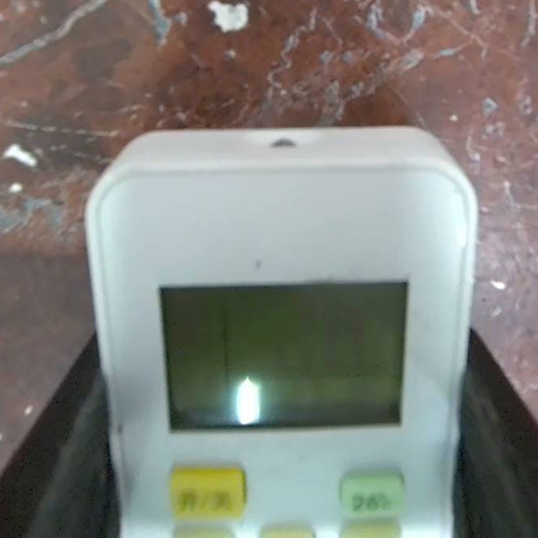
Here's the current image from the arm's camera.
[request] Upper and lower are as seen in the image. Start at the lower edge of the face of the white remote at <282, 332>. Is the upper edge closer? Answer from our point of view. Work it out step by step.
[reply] Normal (right, down, forward): [-0.03, 0.54, -0.84]
Result: Yes
